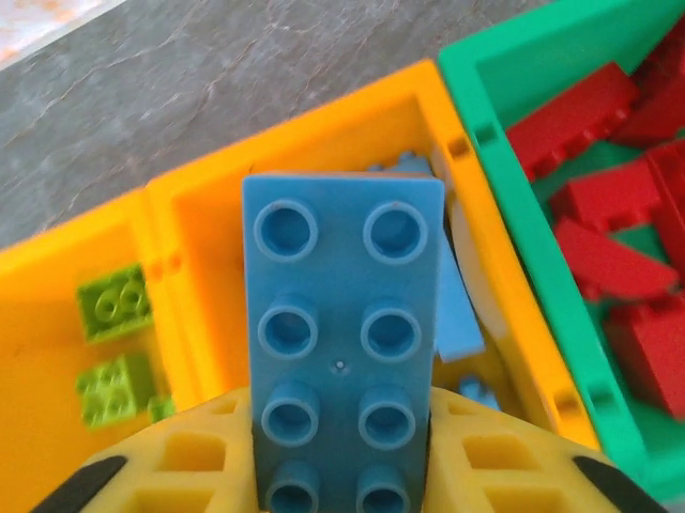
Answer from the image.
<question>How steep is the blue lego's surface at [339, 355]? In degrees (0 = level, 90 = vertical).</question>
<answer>21°</answer>
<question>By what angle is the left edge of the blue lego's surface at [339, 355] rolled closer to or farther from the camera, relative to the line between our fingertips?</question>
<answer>2° farther</answer>
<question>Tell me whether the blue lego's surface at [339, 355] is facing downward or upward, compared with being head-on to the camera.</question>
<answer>down</answer>
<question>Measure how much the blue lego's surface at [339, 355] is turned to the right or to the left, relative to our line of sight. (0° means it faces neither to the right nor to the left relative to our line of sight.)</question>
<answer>3° left</answer>
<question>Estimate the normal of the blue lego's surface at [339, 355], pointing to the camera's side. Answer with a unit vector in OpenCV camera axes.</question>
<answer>(-0.04, 0.21, -0.98)</answer>
